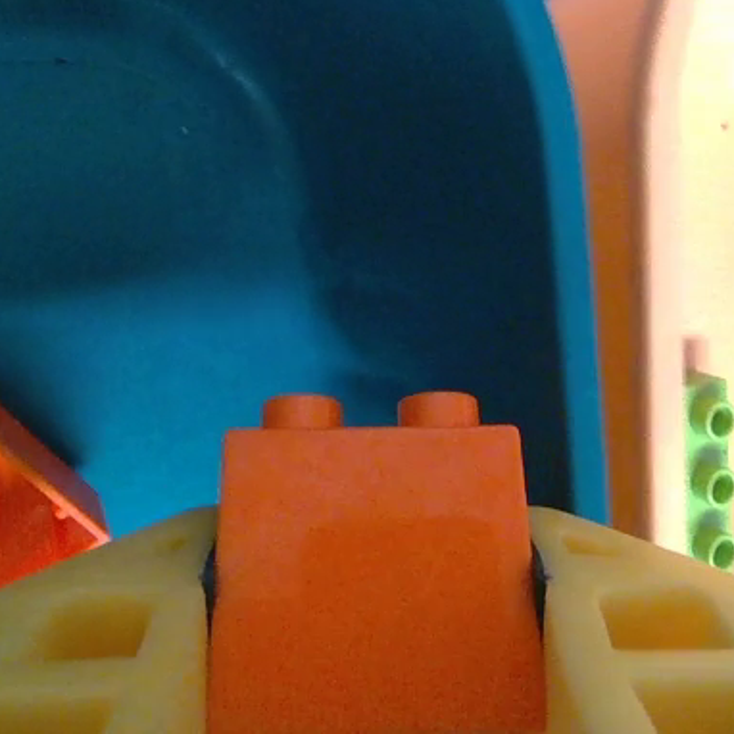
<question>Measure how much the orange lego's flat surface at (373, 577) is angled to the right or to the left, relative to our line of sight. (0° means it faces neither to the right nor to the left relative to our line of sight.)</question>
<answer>to the right by 6°</answer>
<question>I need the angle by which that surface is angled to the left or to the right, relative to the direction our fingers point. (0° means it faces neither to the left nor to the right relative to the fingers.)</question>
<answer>to the right by 8°</answer>
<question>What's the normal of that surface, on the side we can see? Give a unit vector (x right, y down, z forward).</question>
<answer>x=0.09, y=-0.21, z=-0.97</answer>
